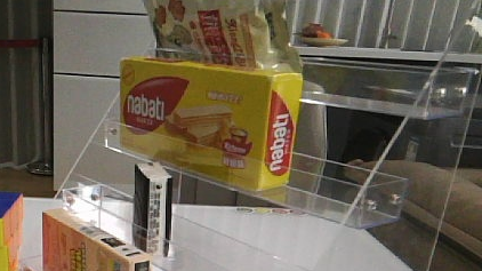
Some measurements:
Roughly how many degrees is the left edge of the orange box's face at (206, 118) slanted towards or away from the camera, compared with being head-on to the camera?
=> Away by 46°
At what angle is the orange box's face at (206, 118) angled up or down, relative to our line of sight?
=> Down by 6°
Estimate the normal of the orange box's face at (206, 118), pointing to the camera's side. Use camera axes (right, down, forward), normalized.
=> (-0.68, 0.08, -0.73)
